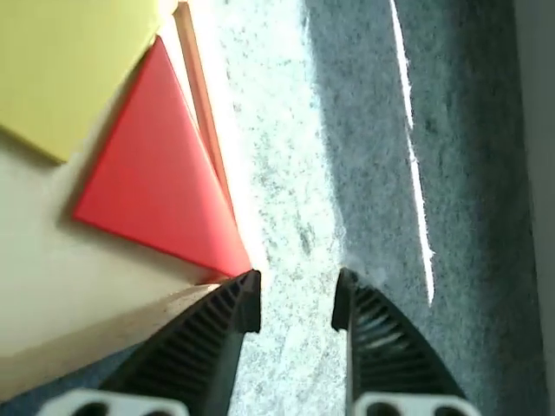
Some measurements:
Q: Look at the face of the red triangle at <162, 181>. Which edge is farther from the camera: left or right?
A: right
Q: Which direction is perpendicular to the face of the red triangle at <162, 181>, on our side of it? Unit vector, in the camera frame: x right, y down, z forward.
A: x=0.60, y=0.02, z=-0.80
